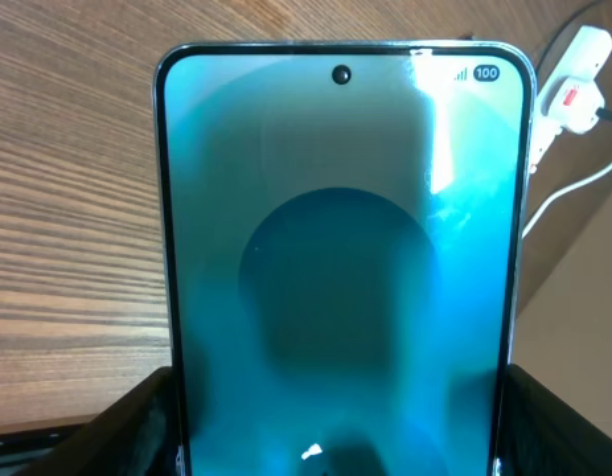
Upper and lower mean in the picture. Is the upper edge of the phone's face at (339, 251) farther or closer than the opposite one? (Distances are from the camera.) closer
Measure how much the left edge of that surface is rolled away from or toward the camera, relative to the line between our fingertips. 0 degrees
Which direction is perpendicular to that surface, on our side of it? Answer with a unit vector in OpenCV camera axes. x=-0.08, y=0.21, z=-0.97
